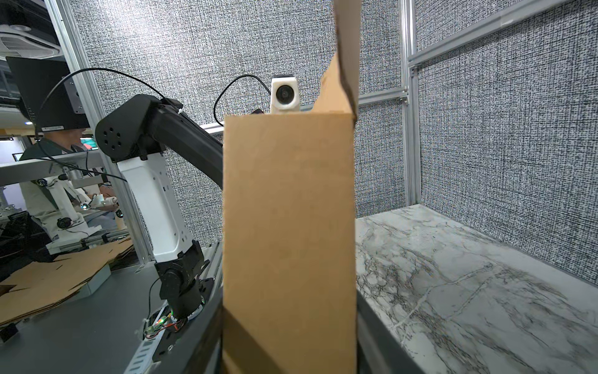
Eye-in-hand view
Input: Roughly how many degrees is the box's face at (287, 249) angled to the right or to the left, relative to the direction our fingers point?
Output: Left by 5 deg.
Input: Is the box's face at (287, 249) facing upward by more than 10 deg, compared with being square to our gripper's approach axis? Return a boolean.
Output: True
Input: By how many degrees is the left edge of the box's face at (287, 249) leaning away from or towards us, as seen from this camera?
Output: Away by 5 deg.
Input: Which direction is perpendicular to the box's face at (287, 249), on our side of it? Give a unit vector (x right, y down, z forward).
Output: (-0.03, -0.01, -1.00)
